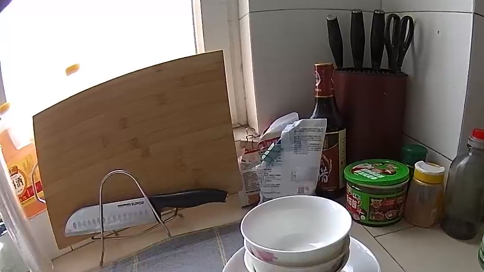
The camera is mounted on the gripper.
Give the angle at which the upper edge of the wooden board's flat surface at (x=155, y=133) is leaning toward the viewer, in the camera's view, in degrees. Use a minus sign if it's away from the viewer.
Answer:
-6
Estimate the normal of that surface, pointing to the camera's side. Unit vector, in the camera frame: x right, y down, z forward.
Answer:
x=0.10, y=-0.08, z=-0.99
